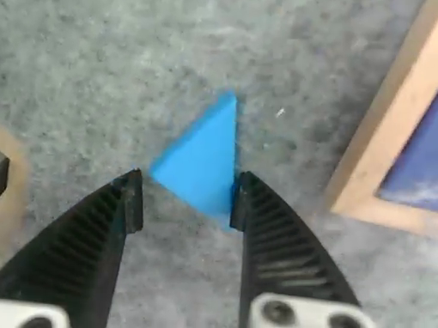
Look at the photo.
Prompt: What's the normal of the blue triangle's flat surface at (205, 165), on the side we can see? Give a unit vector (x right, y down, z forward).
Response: (0.13, 0.56, -0.82)

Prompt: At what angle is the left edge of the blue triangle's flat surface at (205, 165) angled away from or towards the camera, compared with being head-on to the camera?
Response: 7° towards.

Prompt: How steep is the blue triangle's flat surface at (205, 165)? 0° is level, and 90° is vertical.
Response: 2°.

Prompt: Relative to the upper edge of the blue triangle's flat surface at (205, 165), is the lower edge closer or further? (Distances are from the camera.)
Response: Further.

